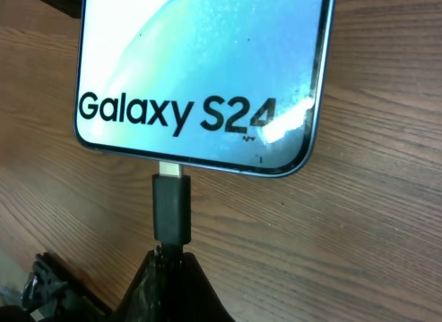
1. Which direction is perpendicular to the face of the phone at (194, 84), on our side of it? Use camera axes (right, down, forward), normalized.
x=-0.26, y=0.03, z=-0.97
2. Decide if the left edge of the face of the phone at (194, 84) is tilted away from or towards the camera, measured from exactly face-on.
away
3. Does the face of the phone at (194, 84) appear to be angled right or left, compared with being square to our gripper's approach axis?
left
